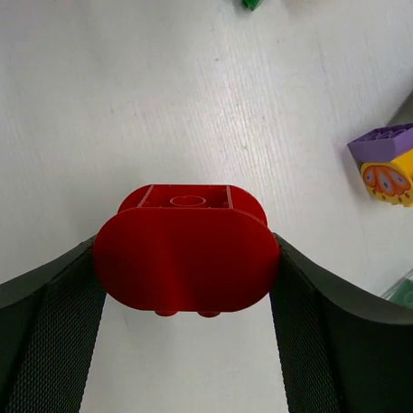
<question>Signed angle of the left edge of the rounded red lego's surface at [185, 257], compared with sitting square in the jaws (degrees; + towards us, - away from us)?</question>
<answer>-1</answer>
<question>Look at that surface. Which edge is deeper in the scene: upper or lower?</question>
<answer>the lower edge</answer>
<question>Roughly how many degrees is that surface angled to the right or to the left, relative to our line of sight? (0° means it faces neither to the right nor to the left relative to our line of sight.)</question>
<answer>to the left by 5 degrees</answer>
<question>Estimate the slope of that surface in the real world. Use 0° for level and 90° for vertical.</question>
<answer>16 degrees</answer>
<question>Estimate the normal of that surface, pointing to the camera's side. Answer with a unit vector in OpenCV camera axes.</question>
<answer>(-0.02, 0.32, -0.95)</answer>
